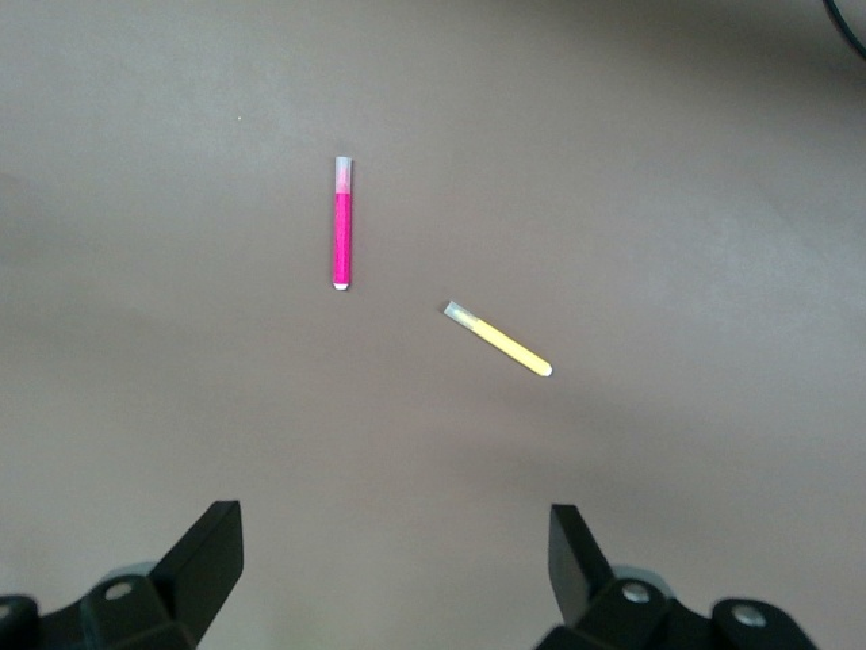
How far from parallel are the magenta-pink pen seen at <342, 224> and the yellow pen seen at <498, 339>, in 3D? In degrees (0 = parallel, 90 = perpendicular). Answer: 60 degrees
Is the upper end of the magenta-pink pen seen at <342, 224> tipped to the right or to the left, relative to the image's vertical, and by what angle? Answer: 1 degree right
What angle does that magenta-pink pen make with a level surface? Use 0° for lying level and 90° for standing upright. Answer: 0 degrees
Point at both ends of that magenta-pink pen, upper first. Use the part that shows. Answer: <344, 157> and <341, 289>
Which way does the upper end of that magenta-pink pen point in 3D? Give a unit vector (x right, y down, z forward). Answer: [0.04, -0.99, -0.16]
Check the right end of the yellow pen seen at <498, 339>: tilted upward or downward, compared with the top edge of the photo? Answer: down
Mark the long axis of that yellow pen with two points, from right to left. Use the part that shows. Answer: <551, 373> and <446, 306>
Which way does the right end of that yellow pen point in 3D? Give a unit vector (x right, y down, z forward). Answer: [0.84, 0.54, 0.07]
